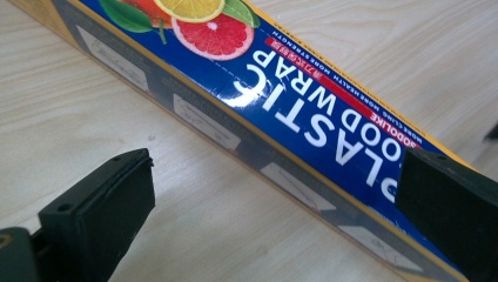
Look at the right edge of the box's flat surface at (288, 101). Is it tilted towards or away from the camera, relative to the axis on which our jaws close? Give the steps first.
Normal (right, down, forward): [0.22, -0.28, -0.93]
Line between the fingertips: [1.00, 0.00, 0.00]
Result: away
